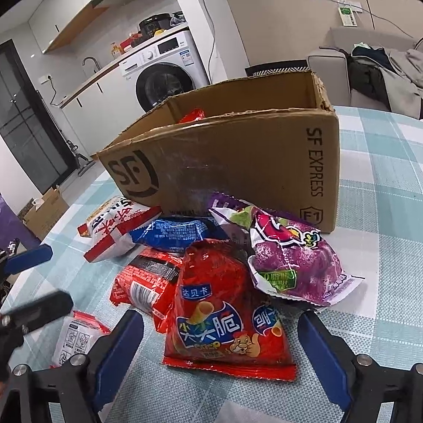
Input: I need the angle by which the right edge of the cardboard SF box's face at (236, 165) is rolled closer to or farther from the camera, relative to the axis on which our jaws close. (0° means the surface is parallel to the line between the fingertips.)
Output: 20° closer
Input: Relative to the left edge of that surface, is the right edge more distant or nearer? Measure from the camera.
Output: nearer
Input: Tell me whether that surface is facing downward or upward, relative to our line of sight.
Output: down
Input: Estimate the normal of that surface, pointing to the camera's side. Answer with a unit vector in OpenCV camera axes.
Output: [-0.37, 0.69, -0.63]
